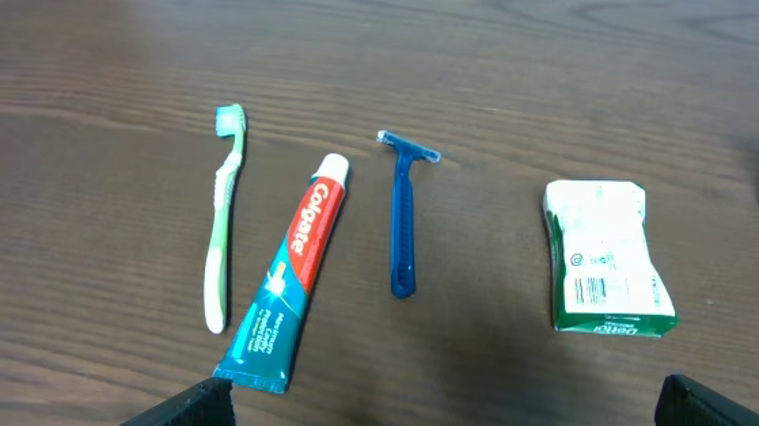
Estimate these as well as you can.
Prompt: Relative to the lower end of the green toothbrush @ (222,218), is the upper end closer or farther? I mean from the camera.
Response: Farther

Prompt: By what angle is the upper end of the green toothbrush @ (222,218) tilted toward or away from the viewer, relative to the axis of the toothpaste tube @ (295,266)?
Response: 14 degrees away

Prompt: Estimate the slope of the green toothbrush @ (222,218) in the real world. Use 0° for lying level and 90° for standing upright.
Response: 1 degree

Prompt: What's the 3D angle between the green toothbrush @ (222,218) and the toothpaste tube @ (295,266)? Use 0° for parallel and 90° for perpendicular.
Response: 21 degrees

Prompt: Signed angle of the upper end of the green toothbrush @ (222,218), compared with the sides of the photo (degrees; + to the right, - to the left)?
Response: 8

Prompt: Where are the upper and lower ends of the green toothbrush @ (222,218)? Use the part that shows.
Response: (238,104) and (207,333)

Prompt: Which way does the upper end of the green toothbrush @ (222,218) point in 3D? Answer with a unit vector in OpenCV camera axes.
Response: (-0.10, -0.75, 0.66)

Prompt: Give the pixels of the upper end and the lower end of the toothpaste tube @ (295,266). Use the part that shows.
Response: (340,155) and (246,386)

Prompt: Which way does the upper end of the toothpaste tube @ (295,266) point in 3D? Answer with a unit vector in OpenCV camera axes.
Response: (0.25, -0.79, 0.56)

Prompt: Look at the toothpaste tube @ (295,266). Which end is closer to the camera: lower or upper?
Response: Lower

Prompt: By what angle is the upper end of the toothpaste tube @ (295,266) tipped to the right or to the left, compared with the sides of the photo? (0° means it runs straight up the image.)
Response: 22 degrees right

